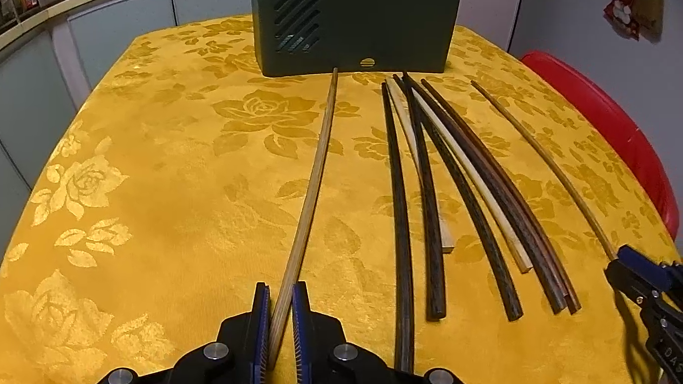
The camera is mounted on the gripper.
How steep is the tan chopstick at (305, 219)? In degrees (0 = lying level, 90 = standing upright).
0 degrees
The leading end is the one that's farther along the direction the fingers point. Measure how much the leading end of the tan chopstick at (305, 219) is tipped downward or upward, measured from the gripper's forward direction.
Up by 36 degrees
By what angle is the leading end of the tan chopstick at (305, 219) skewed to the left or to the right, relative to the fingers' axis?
Right by 17 degrees
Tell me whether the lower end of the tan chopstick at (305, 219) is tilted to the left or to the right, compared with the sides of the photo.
Left
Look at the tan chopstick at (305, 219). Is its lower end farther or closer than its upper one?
Closer
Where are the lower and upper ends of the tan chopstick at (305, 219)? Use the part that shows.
(266, 369) and (339, 69)
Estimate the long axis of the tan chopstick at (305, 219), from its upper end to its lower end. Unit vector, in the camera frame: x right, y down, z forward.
(-0.10, 0.70, -0.71)
